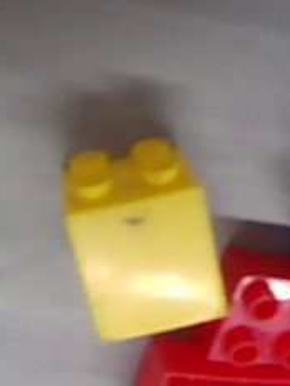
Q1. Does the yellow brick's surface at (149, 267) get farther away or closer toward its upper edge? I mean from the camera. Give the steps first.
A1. Normal (right, down, forward): [0.12, 0.37, -0.92]
Result: closer

